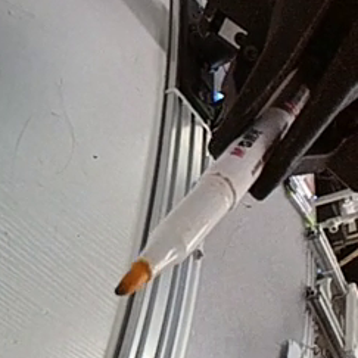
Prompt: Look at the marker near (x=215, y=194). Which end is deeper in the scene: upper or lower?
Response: The upper end

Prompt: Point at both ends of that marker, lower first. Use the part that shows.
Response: (x=117, y=294) and (x=301, y=83)

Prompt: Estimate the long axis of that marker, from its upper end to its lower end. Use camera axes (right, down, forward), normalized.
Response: [-0.53, 0.49, -0.69]

